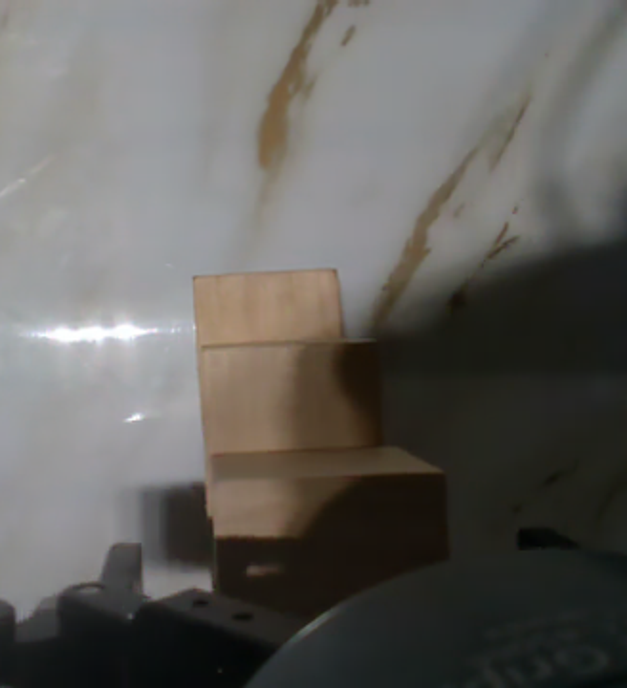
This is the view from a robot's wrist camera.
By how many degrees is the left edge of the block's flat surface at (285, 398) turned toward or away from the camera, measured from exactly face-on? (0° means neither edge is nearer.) 3 deg toward
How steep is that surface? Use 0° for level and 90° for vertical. 3 deg
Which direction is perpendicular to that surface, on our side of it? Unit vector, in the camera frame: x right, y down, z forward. (0.09, -0.02, -1.00)
